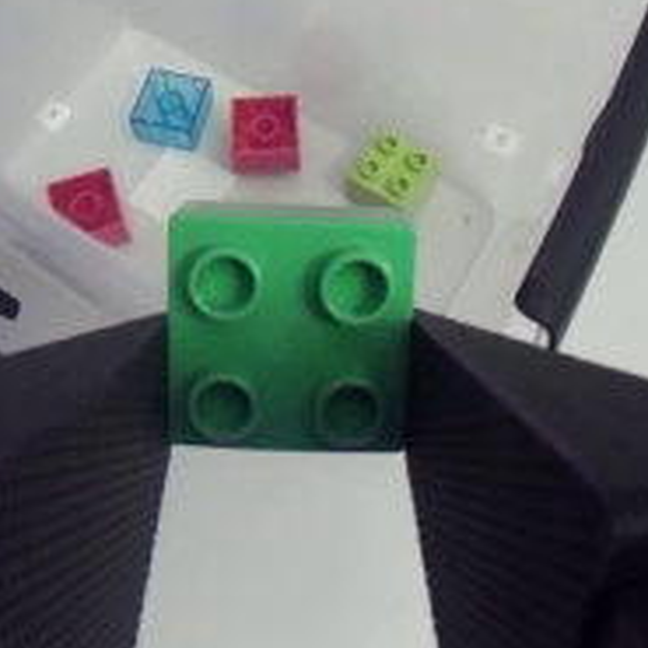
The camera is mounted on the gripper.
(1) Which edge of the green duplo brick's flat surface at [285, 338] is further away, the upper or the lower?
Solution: the lower edge
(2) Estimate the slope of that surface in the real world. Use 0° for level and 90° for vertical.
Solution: 33°
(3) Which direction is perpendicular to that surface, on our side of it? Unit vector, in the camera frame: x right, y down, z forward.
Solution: (0.03, 0.26, -0.97)
